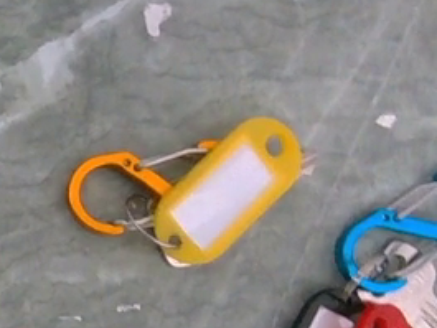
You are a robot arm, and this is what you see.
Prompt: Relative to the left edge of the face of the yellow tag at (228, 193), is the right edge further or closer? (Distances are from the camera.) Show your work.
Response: Normal (right, down, forward): x=0.52, y=-0.13, z=-0.85
Result: Further.

